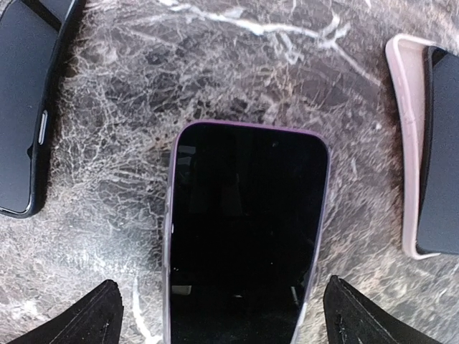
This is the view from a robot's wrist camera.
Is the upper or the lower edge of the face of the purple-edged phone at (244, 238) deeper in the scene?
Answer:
lower
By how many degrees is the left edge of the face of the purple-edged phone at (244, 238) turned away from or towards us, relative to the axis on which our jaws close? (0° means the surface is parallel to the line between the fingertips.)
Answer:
3 degrees towards
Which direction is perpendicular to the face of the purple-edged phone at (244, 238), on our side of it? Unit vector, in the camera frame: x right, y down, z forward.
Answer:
(0.07, 0.07, -0.99)
